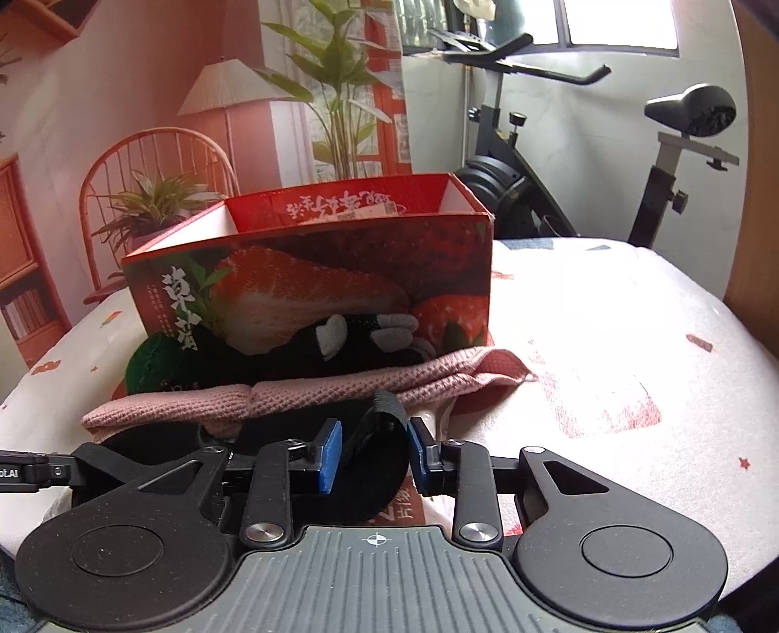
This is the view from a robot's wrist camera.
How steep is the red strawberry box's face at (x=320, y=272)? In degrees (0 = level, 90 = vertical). 89°
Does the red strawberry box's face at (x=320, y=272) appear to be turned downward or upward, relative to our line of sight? down
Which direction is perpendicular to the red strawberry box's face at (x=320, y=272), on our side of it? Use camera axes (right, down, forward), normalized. [-0.05, 0.48, -0.87]
